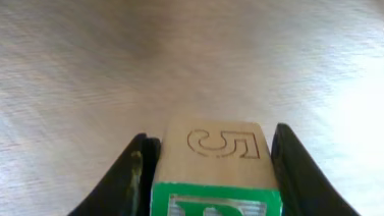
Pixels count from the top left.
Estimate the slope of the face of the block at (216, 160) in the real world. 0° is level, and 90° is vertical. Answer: 83°
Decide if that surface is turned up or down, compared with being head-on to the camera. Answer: up
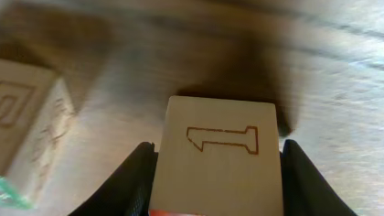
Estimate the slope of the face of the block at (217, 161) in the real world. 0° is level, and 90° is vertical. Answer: 82°
